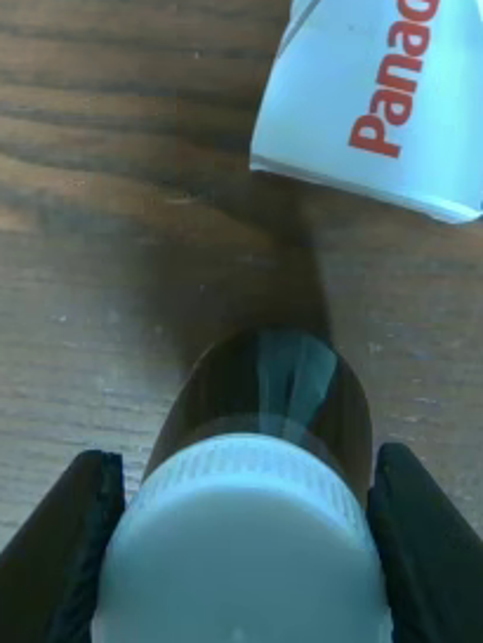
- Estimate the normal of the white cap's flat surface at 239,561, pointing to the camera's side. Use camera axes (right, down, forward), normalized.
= x=-0.02, y=0.06, z=-1.00
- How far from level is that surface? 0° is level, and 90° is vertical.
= 3 degrees
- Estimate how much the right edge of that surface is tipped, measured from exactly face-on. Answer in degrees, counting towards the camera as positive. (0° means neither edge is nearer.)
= 1
